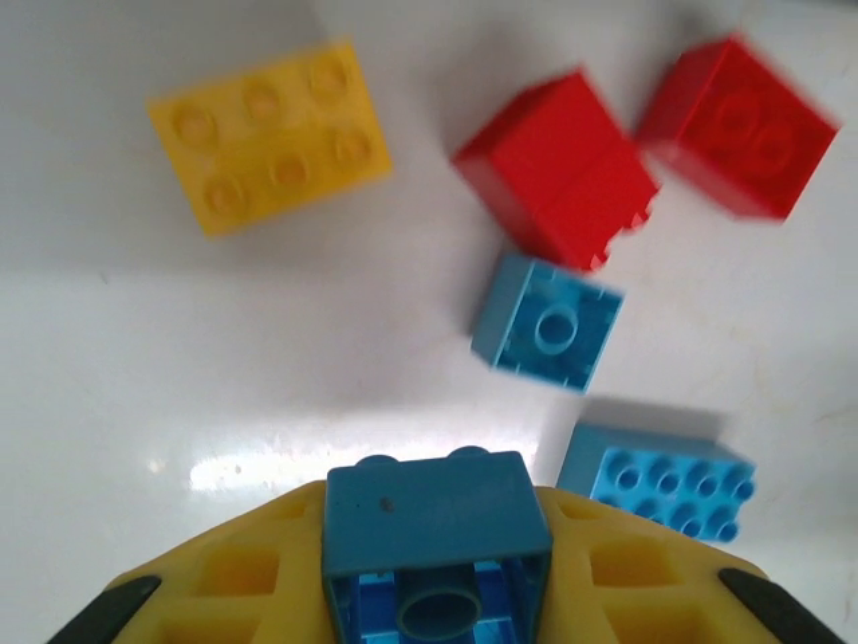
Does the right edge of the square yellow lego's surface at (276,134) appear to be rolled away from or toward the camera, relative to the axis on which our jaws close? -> Away.
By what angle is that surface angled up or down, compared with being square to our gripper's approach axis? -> Up by 9°.
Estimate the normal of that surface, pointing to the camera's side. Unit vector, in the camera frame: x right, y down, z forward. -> x=0.27, y=0.26, z=-0.93
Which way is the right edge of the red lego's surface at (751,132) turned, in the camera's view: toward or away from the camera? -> Away.
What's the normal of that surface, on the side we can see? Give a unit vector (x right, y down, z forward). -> x=0.22, y=0.28, z=-0.93
